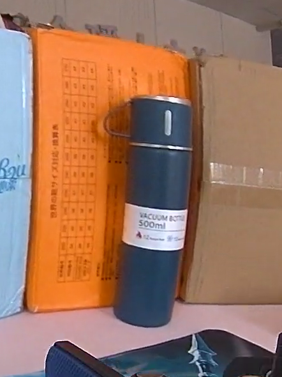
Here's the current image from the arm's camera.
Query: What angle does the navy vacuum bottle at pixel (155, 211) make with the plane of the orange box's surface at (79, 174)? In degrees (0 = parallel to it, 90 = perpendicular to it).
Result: 2°
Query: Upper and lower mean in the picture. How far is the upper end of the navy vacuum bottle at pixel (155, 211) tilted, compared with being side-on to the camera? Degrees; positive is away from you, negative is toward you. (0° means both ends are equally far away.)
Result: -3
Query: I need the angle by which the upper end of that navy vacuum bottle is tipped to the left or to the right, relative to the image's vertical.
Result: Right by 5°
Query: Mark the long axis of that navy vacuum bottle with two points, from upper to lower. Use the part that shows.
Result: (161, 96) and (139, 326)
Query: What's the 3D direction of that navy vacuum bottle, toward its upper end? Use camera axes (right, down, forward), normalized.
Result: [0.09, -1.00, -0.01]
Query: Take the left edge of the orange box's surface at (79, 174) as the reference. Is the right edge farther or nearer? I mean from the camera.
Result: Farther
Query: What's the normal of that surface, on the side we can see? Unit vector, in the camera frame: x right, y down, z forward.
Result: [0.53, 0.02, -0.85]
